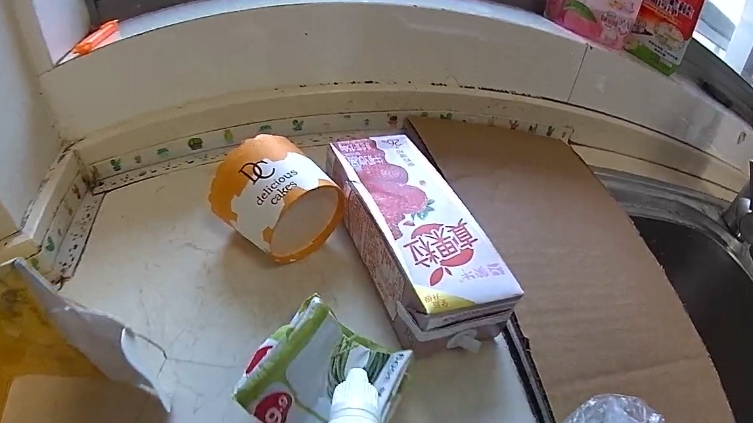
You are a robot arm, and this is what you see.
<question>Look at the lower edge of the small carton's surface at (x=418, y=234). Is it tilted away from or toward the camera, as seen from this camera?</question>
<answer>Toward the camera.</answer>
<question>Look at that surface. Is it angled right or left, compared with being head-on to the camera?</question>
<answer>Right.</answer>
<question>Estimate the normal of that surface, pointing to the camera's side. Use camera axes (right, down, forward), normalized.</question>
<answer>x=0.10, y=-0.77, z=-0.63</answer>
